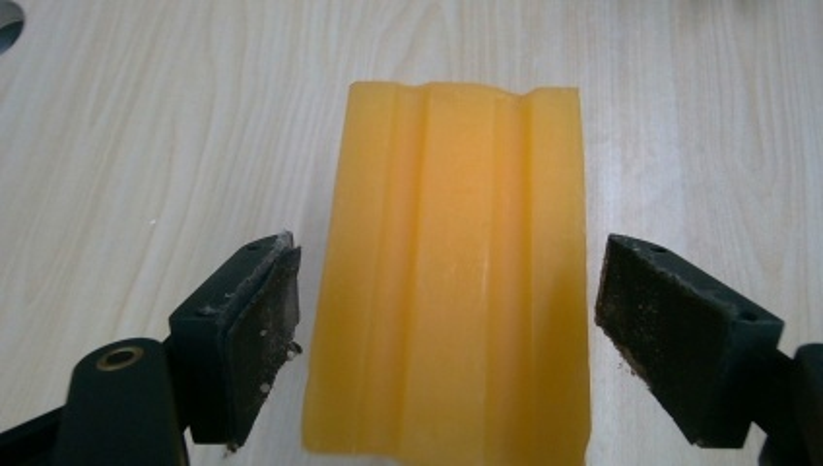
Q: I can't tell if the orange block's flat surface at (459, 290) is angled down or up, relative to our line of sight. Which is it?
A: up
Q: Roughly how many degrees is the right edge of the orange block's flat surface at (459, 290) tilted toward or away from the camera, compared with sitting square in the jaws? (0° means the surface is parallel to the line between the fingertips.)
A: toward by 4 degrees
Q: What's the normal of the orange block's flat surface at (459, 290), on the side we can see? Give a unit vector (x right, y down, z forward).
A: (-0.07, -0.29, -0.95)
